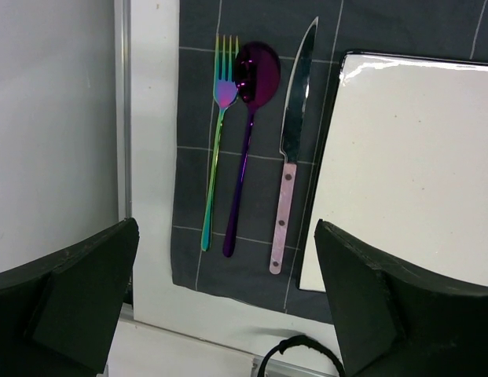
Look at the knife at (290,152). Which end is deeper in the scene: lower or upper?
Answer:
lower
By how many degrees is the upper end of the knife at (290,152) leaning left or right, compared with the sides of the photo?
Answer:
right by 7°
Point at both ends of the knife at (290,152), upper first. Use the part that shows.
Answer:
(306,17) and (275,274)
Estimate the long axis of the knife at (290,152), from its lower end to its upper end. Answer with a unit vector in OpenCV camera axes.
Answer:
(0.08, -0.95, -0.29)
